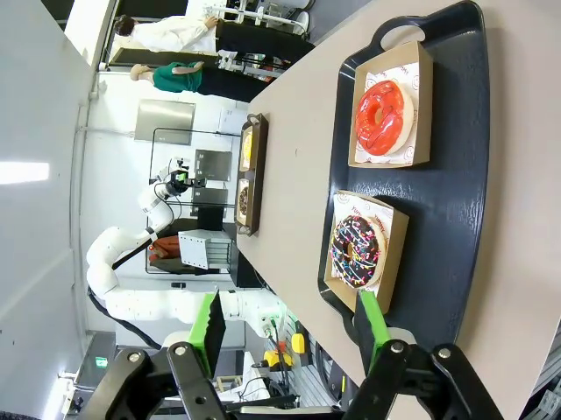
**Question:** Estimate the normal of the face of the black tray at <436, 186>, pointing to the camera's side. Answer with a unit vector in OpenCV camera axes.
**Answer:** (-0.93, -0.05, -0.35)

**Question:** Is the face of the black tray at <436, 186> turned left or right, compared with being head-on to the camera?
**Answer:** left

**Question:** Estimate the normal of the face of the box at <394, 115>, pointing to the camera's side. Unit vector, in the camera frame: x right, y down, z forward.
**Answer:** (-0.88, -0.01, -0.47)

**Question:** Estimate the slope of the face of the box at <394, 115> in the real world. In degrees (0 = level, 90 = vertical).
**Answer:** 7 degrees

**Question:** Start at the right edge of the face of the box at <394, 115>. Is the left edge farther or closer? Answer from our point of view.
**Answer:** farther

